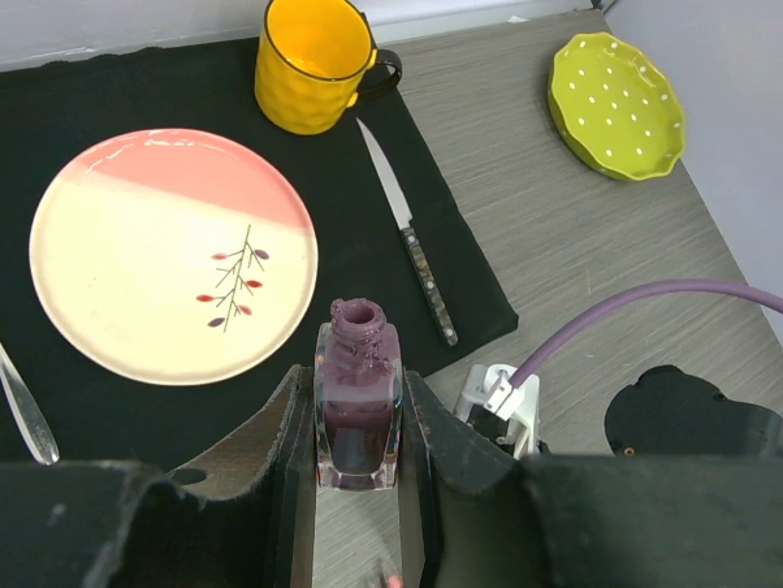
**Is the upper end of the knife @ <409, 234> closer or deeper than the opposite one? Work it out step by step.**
Ends: upper <363, 117>; lower <452, 345>
Axis, lower to upper (right, down, forward): (-0.34, -0.91, 0.23)
Result: deeper

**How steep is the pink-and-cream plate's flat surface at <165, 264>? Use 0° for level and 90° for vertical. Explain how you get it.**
Normal (right, down, forward): (0.37, -0.28, -0.89)
Up: (0.38, -0.29, -0.88)
Result: 1 deg

